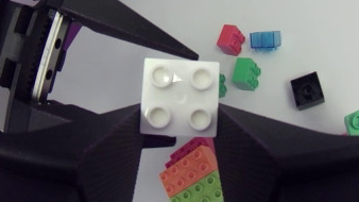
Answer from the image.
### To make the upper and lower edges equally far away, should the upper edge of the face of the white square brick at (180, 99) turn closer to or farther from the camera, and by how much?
turn it farther from the camera by 5 degrees

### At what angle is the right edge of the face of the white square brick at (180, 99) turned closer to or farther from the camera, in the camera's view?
farther from the camera by 4 degrees

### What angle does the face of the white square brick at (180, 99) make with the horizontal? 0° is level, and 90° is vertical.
47 degrees

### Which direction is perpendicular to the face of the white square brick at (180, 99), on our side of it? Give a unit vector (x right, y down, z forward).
x=0.08, y=0.09, z=-0.99

